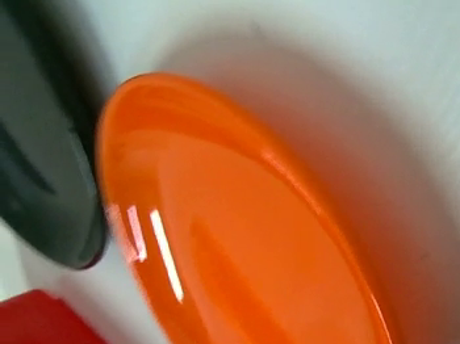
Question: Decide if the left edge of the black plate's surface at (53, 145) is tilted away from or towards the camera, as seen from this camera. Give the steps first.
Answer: Normal (right, down, forward): (-0.78, 0.35, -0.53)
Result: Away

